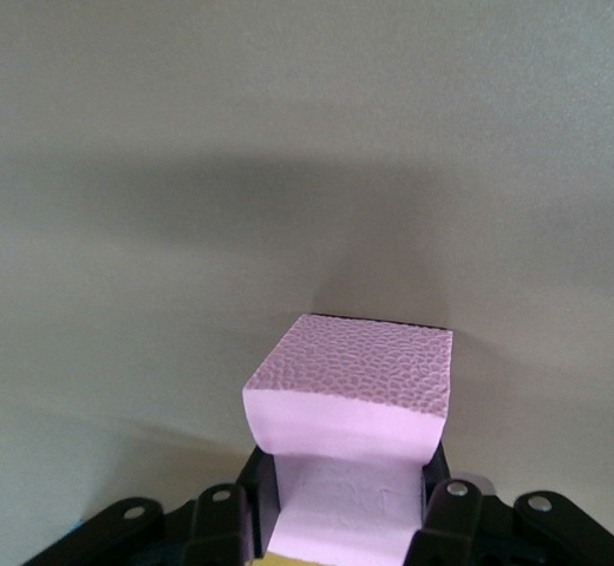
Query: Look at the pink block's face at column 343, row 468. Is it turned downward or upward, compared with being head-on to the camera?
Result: down
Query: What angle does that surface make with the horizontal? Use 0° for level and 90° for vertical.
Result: 4°
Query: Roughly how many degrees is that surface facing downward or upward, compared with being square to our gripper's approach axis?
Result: down by 7°
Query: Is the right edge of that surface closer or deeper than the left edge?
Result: closer
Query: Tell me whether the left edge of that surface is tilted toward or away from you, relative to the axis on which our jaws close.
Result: away
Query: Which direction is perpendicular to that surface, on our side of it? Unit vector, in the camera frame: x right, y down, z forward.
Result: [-0.28, 0.23, -0.93]
